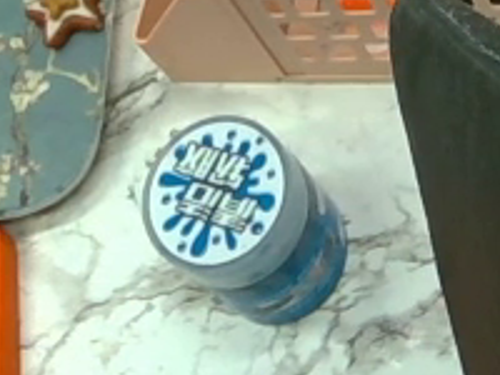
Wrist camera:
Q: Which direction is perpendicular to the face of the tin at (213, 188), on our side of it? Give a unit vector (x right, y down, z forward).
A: (-0.37, -0.35, -0.86)
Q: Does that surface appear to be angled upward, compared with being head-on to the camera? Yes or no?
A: Yes.
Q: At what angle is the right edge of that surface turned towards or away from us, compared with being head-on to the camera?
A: Towards us by 25°.
